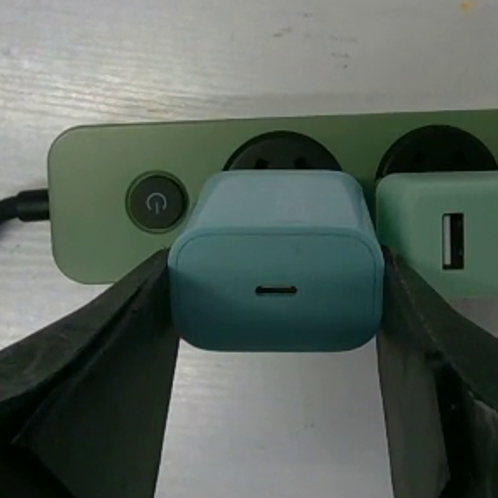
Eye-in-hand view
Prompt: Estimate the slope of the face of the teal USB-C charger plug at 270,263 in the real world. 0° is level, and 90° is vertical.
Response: 7°

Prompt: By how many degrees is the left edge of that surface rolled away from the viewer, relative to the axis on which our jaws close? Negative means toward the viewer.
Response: 1

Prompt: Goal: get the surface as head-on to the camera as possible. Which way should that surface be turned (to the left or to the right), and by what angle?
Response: turn it 4° right

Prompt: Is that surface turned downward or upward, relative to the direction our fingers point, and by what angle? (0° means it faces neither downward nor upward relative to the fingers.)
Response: 42° up

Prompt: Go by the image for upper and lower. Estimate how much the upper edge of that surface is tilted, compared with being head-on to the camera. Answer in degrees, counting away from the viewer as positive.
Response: -15

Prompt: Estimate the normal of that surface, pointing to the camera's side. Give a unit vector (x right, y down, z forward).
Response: (-0.10, 0.24, -0.97)

